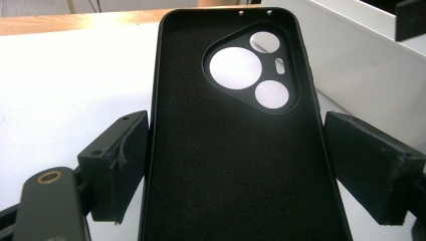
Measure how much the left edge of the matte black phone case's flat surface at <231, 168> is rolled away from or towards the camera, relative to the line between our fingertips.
towards by 1°
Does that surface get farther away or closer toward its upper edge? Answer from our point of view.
farther away
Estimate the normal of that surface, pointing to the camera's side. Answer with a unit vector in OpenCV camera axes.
x=0.02, y=-0.43, z=-0.90
